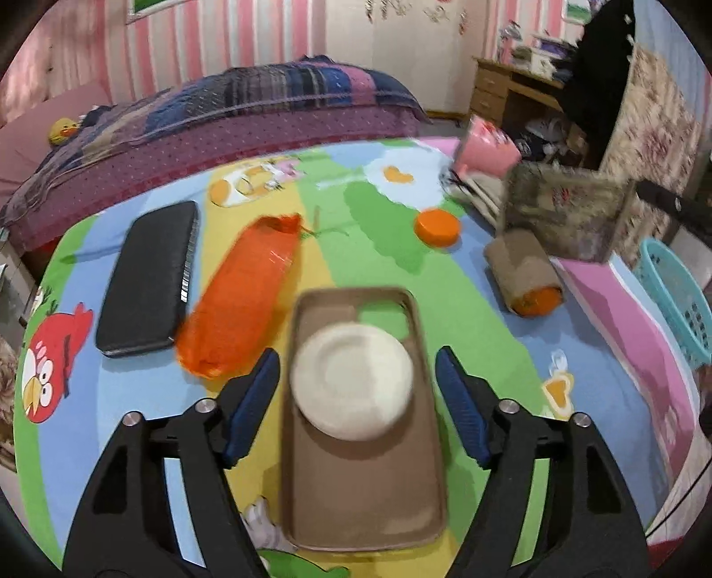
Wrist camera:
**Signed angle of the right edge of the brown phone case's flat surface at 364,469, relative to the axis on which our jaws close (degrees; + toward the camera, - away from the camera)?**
2

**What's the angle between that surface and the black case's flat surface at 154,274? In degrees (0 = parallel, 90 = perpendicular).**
7 degrees

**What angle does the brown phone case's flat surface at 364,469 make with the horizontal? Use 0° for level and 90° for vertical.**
4 degrees

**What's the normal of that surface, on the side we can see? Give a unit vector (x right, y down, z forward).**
(-0.01, -0.66, -0.75)

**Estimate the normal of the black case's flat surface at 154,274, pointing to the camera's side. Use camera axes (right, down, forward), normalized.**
(0.08, -0.61, -0.79)

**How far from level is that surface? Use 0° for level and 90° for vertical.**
3 degrees

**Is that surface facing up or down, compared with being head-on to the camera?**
up

